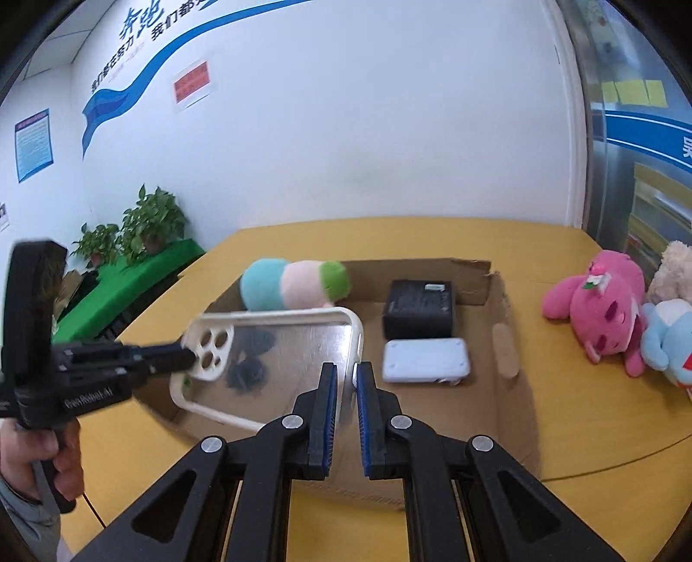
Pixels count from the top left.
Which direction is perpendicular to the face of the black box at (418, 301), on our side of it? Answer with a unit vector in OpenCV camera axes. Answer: [-0.16, -0.85, -0.50]
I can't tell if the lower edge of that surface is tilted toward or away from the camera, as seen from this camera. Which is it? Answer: toward
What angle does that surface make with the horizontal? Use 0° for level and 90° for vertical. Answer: 0 degrees
